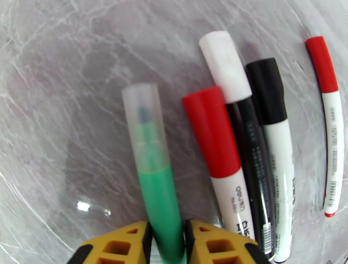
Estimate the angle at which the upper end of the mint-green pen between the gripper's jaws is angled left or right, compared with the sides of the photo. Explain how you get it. Ends: upper <137, 84>; lower <176, 263>
Result: Left by 12°.
